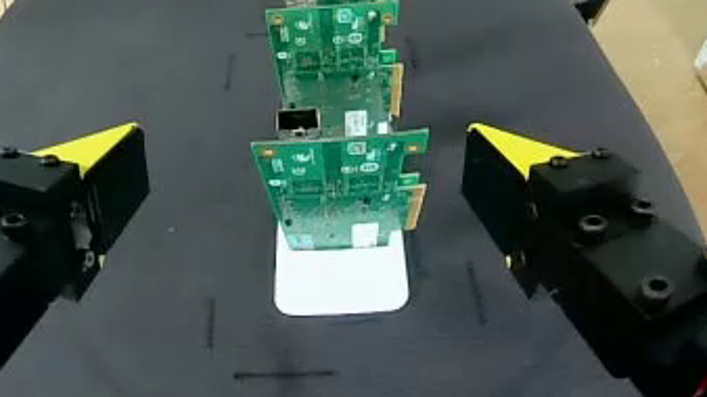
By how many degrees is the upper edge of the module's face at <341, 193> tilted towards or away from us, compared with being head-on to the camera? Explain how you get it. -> Normal (right, down, forward): [0.04, 0.90, -0.44]
Result: towards by 63°
